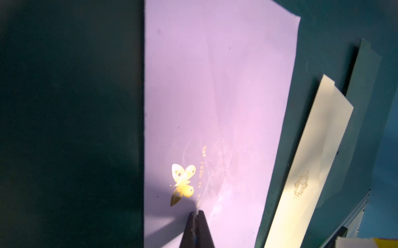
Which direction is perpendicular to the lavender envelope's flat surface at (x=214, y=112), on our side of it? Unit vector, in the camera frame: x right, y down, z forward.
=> x=0.50, y=0.18, z=-0.85
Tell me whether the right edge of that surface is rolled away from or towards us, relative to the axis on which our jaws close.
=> Away from us
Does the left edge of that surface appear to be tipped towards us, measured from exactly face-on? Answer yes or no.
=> Yes
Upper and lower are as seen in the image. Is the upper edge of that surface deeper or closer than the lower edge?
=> Closer
